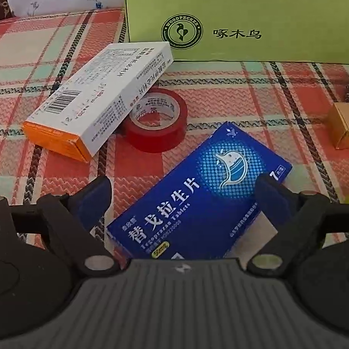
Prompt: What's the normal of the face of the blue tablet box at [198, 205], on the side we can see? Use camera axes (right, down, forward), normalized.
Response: x=0.06, y=-0.50, z=-0.86

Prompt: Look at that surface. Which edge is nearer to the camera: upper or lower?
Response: the lower edge

